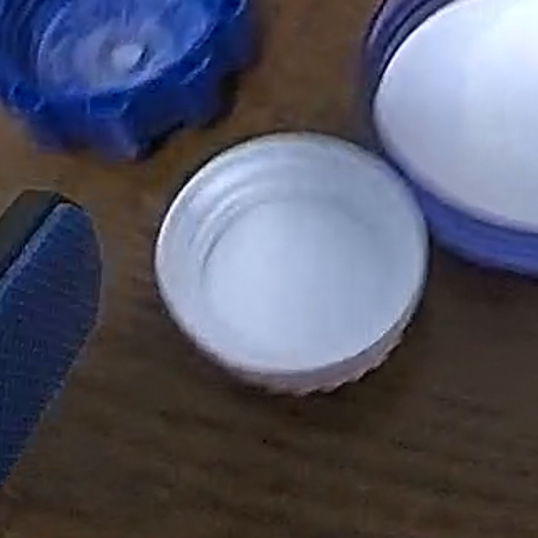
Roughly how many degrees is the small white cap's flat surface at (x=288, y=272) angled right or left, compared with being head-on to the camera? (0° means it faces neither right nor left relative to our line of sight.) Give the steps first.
Normal (right, down, forward): x=-0.17, y=-0.37, z=-0.91
Result: left by 10°

